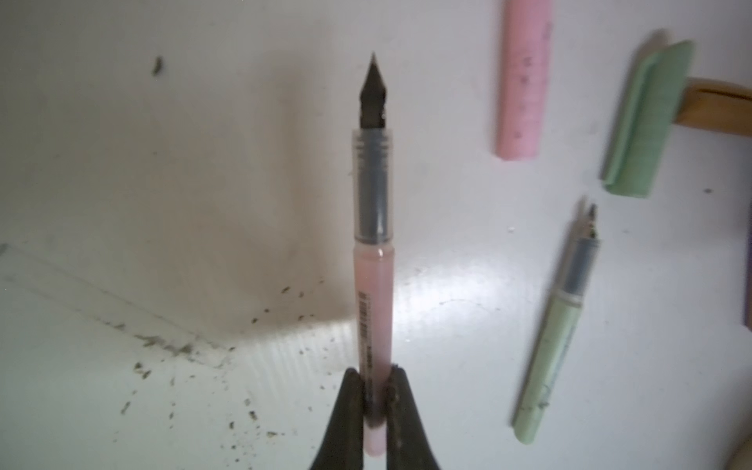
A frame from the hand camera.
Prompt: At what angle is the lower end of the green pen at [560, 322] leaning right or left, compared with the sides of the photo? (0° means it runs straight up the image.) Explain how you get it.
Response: Ends: lower [520, 441]; upper [600, 205]
Result: 19 degrees left

